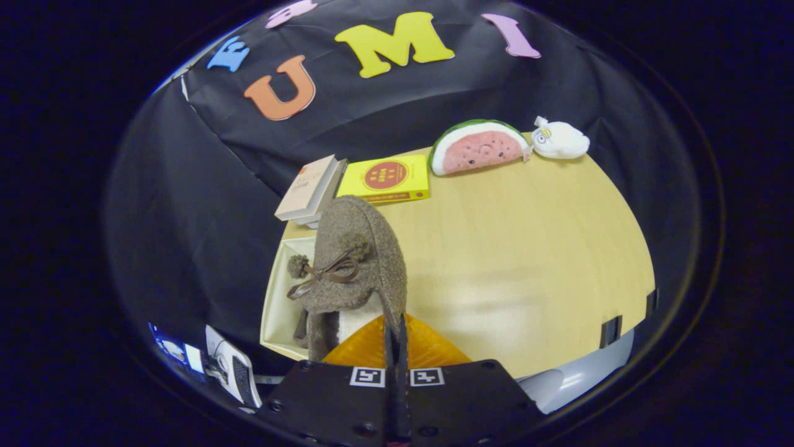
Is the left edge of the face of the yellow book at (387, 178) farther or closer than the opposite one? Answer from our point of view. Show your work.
Normal (right, down, forward): [-0.20, -0.52, -0.83]
Result: farther
